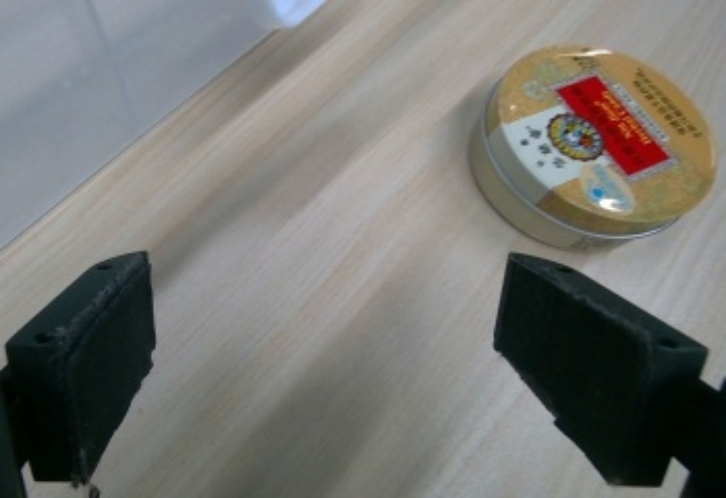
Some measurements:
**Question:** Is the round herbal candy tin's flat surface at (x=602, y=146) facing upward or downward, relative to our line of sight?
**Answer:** Upward

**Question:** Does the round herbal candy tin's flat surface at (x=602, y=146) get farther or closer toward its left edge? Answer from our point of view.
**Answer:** Closer

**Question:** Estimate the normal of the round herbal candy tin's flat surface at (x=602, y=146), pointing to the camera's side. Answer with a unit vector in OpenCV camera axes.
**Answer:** [0.21, -0.39, -0.90]

